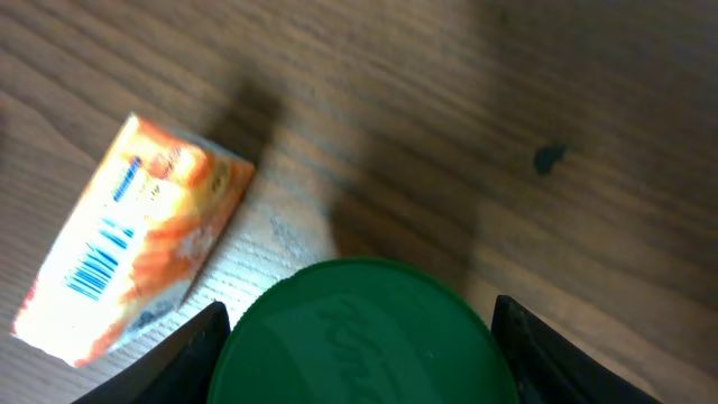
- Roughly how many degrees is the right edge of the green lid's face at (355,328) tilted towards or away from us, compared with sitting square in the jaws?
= Away from us by 4 deg
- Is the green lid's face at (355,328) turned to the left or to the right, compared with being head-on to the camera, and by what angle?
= To the right by 4 deg
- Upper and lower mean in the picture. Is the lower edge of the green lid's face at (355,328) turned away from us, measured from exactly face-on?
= No
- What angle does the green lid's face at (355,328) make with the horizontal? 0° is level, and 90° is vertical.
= 30 deg
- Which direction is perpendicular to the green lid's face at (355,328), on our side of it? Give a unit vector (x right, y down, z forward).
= x=0.08, y=-0.47, z=-0.88
